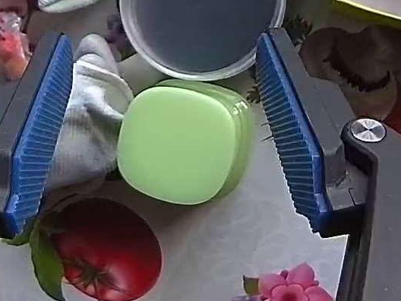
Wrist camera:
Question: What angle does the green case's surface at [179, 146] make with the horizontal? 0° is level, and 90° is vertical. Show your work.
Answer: Normal (right, down, forward): x=-0.23, y=0.11, z=-0.97
Up: x=-0.24, y=0.11, z=-0.96
Result: 1 deg

